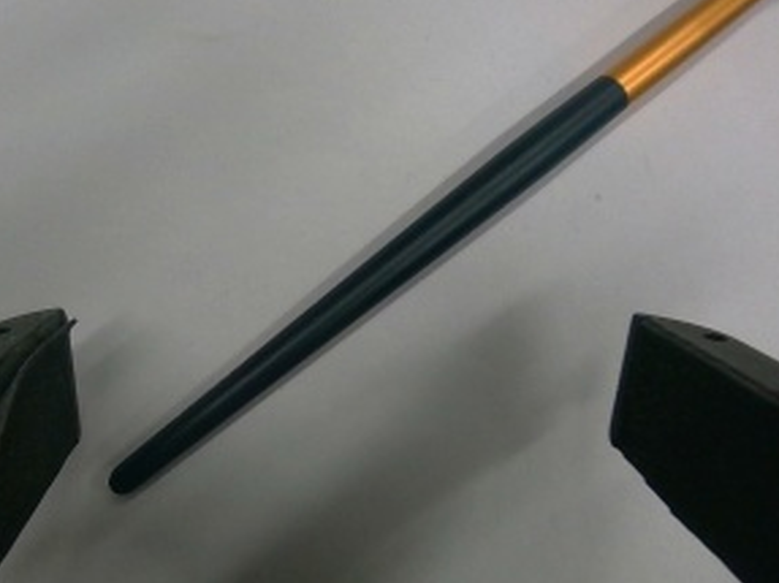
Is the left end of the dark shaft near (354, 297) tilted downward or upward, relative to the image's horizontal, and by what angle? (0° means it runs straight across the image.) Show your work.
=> Ends: left (112, 489); right (620, 85)
Result: downward by 39°
